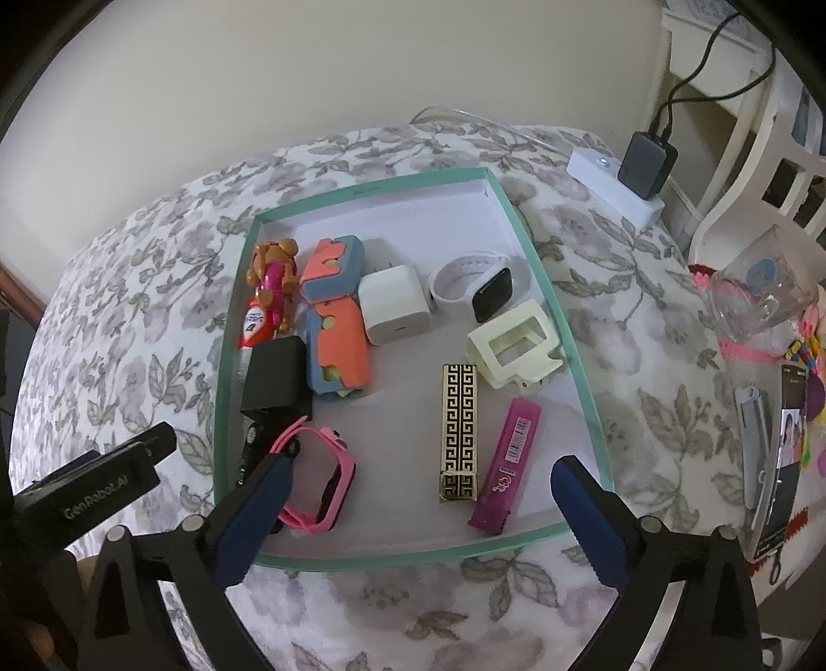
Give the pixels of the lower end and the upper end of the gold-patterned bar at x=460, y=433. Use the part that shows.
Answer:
x=458, y=502 and x=462, y=363
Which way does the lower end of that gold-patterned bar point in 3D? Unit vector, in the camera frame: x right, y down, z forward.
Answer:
x=-0.07, y=0.88, z=-0.47
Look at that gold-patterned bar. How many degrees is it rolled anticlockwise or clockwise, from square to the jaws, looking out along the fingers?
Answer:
4° clockwise
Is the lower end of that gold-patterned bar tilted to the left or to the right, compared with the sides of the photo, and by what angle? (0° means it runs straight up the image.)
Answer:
2° to the left
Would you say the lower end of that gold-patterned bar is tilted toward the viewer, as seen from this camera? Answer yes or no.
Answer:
Yes
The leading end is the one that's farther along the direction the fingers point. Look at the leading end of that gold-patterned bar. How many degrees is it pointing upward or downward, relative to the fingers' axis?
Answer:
52° upward
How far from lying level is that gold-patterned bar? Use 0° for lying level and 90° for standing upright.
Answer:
0°
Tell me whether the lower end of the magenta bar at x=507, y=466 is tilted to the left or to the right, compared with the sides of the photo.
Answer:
To the left
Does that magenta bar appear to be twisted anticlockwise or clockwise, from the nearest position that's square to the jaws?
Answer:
Clockwise
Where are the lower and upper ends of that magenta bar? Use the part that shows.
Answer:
x=485, y=533 and x=526, y=398
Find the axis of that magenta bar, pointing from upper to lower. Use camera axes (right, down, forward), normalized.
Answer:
x=-0.34, y=0.85, z=-0.40
